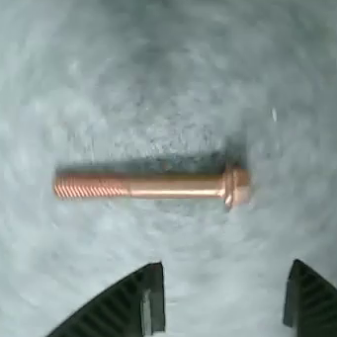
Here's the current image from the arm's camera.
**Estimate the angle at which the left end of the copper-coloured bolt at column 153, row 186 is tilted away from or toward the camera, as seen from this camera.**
4 degrees away

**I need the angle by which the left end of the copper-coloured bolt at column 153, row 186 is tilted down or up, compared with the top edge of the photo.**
0 degrees

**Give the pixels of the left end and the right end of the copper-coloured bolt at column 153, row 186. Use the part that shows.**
column 53, row 186 and column 249, row 186

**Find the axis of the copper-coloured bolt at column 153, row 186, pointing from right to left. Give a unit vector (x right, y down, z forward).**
x=-1.00, y=0.00, z=0.04

